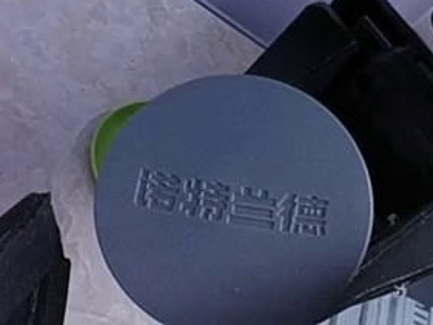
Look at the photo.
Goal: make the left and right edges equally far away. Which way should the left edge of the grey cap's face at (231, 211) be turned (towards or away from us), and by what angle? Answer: turn it 4° towards us
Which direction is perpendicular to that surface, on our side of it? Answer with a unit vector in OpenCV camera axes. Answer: (-0.09, -0.12, -0.99)
